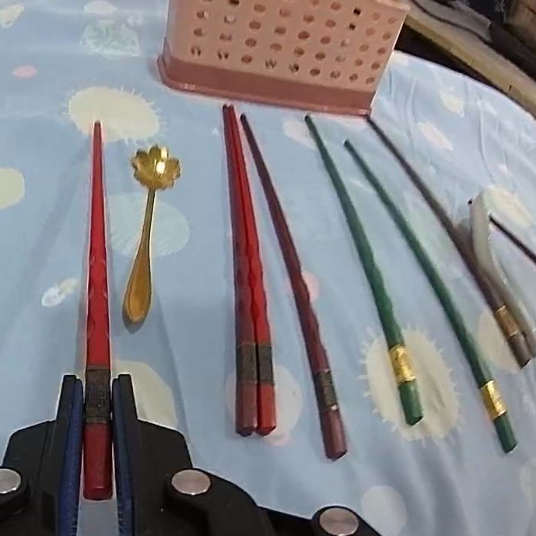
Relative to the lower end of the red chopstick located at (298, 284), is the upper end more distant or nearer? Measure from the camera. More distant.
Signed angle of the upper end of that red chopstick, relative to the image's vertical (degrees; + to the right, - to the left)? -16
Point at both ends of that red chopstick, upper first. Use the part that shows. (242, 115) and (338, 458)
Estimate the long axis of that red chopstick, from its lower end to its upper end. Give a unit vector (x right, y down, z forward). x=-0.20, y=-0.76, z=0.62
